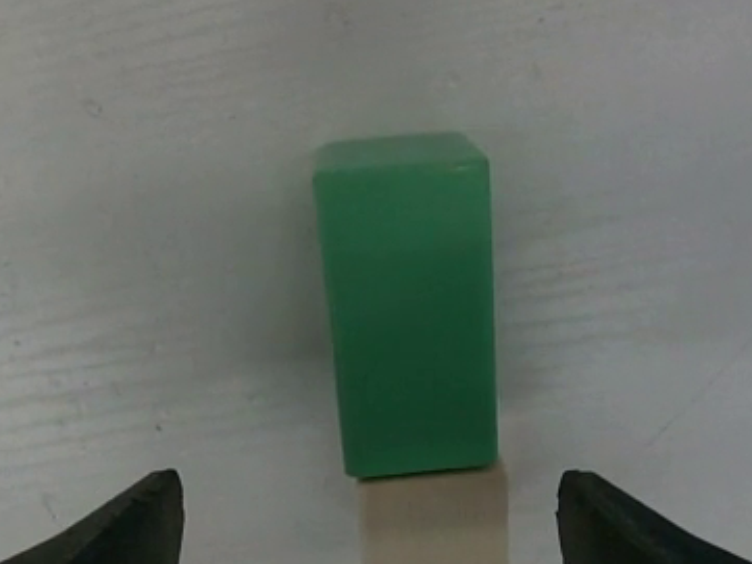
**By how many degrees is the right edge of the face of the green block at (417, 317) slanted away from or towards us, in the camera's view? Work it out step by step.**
Normal (right, down, forward): [0.05, 0.30, -0.95]
Result: Away by 6°.

